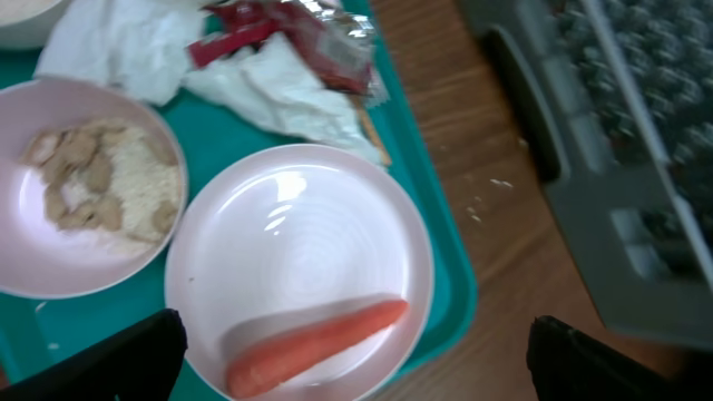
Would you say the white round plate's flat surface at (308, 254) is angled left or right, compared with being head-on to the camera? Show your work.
Normal (right, down, forward): [0.30, -0.09, -0.95]
Result: Right

